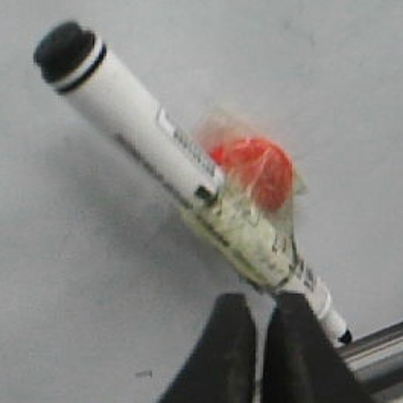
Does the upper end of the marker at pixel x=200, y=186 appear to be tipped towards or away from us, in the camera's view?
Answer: towards
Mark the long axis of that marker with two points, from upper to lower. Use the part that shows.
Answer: x=48, y=33 and x=352, y=339
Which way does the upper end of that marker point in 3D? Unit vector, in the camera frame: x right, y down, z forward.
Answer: (-0.58, -0.57, -0.59)
